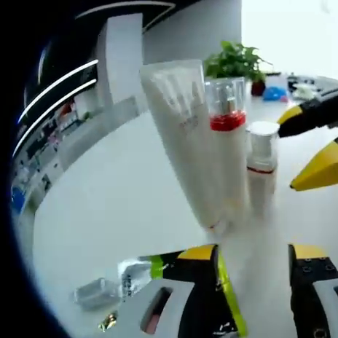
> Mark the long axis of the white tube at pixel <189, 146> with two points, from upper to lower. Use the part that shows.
<174, 56> and <216, 234>
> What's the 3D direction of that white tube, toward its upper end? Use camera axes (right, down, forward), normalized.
x=-0.33, y=-0.83, z=-0.45
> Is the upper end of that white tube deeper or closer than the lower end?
Closer.
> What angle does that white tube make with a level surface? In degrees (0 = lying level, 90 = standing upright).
86°.
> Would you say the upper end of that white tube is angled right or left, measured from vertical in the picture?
Left.
